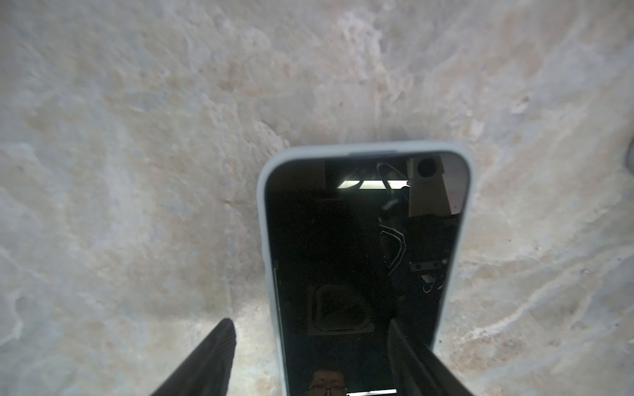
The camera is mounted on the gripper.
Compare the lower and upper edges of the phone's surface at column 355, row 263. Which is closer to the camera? Upper
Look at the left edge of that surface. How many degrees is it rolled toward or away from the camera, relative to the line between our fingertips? 3 deg toward
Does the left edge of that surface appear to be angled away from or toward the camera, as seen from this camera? Toward
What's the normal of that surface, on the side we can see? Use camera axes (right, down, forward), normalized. [0.09, 0.30, -0.95]
